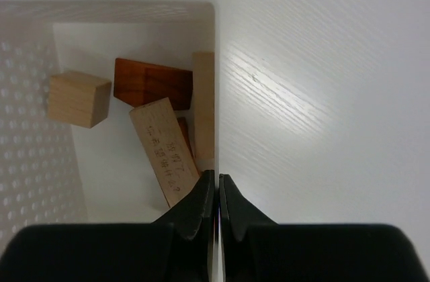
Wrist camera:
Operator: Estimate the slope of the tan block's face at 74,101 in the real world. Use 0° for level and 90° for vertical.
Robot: 3 degrees
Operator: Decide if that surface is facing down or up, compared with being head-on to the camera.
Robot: down
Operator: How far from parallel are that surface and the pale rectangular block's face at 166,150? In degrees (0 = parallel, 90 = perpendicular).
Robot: 10 degrees
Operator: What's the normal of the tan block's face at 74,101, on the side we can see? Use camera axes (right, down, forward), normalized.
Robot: x=0.02, y=0.29, z=-0.96
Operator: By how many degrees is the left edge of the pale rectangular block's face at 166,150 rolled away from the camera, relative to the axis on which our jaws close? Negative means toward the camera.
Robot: -8
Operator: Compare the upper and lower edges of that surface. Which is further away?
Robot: the lower edge
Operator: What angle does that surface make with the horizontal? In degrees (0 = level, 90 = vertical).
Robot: 12 degrees
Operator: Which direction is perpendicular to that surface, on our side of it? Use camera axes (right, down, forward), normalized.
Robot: x=0.12, y=0.15, z=-0.98
